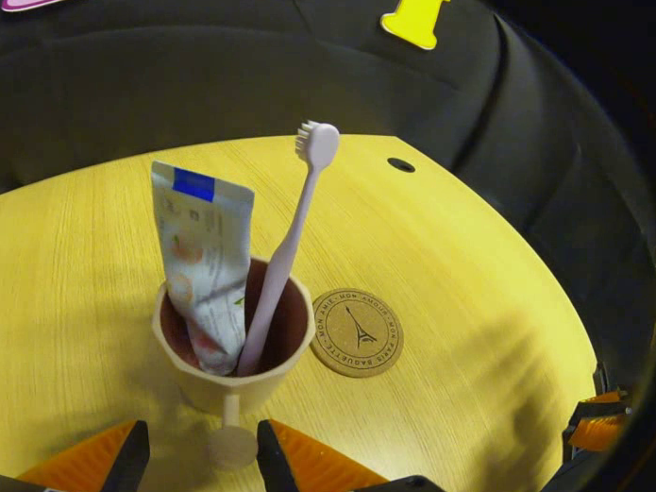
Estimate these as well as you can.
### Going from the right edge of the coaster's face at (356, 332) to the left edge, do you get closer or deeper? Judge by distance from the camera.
closer

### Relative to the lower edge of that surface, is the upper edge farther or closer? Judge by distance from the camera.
farther

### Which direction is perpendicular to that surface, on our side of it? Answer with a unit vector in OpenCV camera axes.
(0.29, -0.69, -0.67)

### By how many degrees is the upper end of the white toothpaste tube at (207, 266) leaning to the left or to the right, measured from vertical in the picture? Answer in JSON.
{"direction": "left", "degrees": 7}

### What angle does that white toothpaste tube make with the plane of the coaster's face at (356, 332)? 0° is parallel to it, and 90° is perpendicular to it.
73°

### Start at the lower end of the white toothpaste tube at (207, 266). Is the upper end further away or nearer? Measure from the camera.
nearer

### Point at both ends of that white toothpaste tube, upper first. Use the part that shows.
(193, 157) and (220, 375)

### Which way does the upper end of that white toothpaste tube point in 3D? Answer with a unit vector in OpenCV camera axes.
(0.14, -0.86, -0.48)

